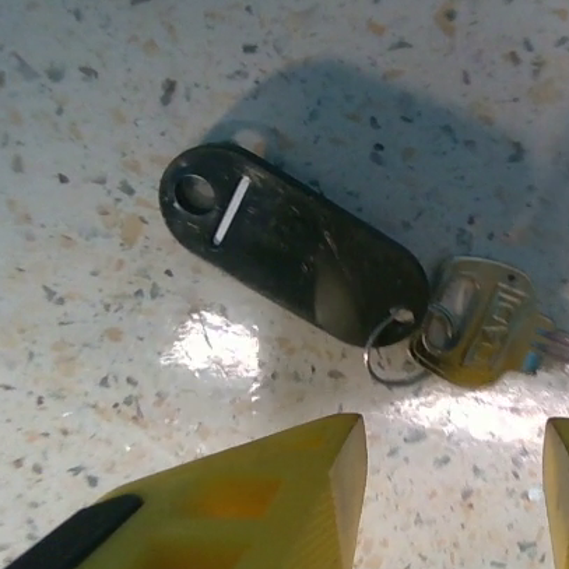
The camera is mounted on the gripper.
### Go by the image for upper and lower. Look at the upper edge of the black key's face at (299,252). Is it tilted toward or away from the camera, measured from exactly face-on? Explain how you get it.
Normal (right, down, forward): (-0.21, 0.35, -0.91)
Result: Toward.

